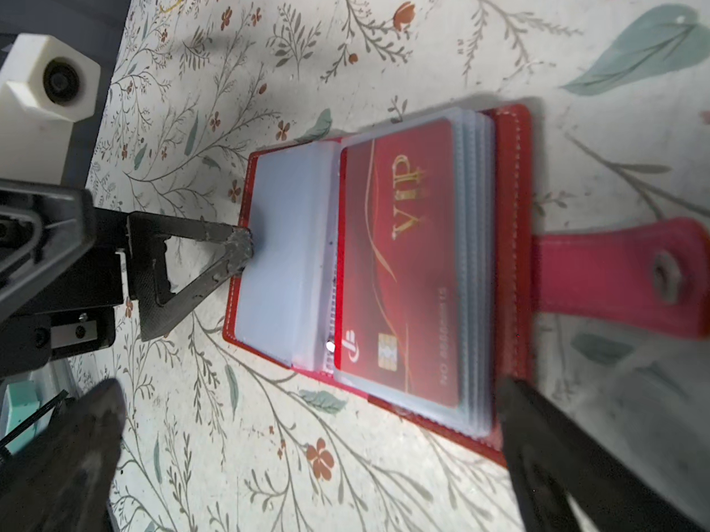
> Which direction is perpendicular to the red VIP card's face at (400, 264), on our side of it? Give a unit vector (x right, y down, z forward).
(-0.67, -0.05, -0.74)
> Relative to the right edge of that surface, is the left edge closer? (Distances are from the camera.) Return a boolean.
false
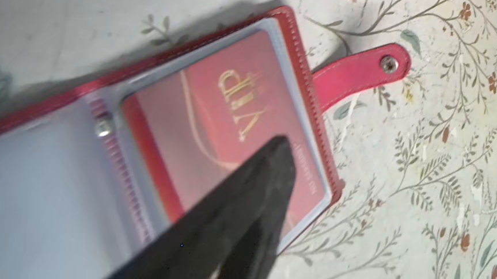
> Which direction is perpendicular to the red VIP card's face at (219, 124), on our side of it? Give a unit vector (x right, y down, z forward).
(0.46, 0.15, -0.87)
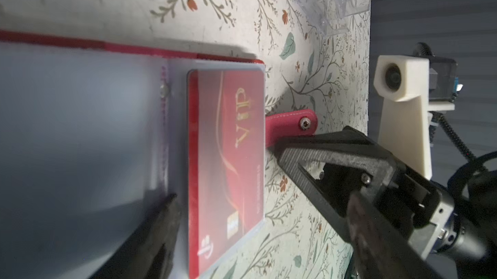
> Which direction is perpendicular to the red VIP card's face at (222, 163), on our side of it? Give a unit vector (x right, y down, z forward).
(0.81, 0.17, -0.56)
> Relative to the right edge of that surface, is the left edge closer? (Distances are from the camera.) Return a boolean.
true
